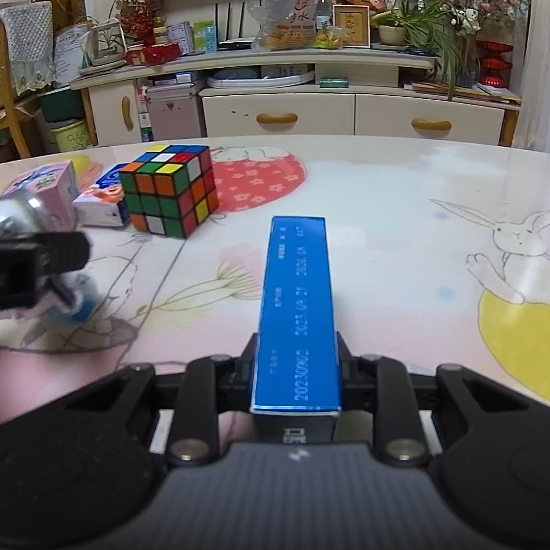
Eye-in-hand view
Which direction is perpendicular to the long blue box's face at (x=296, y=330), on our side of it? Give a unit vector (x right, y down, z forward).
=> [-0.04, -0.79, -0.61]
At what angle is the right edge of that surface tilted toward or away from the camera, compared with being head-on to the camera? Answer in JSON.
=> {"direction": "none", "degrees": 0}
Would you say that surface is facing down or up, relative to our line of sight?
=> Up.
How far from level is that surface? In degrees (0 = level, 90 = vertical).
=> 4°.
